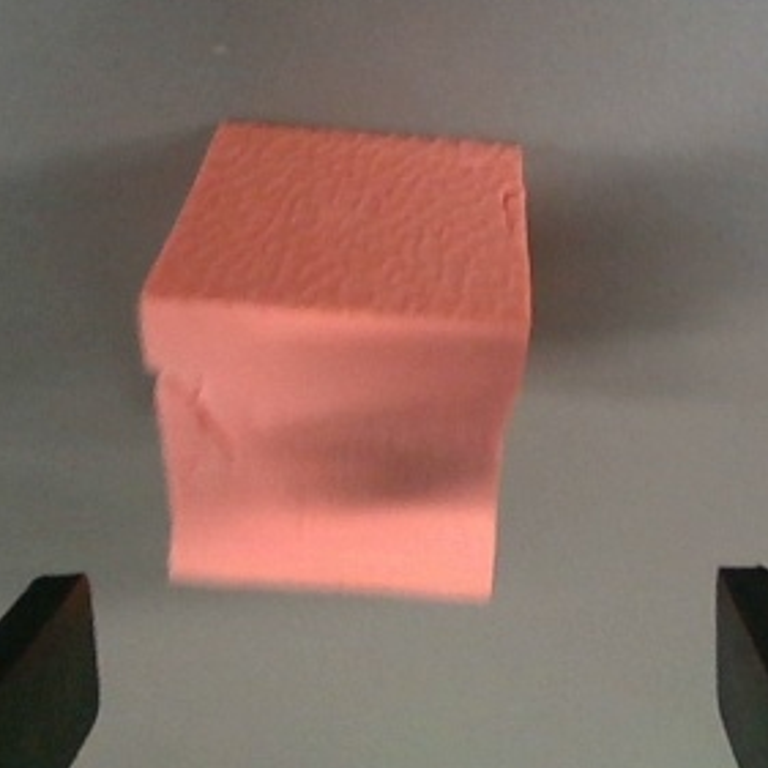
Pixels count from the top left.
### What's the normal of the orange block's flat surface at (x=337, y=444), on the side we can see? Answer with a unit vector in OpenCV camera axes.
(-0.10, 0.62, -0.78)

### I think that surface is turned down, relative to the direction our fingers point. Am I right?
Yes

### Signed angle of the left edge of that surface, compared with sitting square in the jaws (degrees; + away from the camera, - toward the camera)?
2

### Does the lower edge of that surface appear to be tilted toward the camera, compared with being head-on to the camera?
No

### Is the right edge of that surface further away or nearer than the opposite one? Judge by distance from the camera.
Nearer

